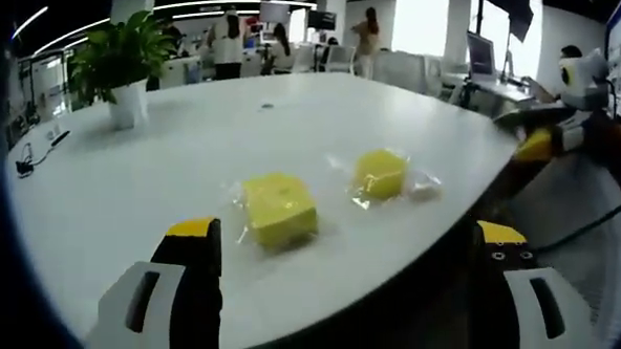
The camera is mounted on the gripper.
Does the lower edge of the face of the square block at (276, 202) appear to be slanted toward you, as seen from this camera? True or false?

True

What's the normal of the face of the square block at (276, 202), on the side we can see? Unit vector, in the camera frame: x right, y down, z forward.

(0.02, -0.78, -0.62)

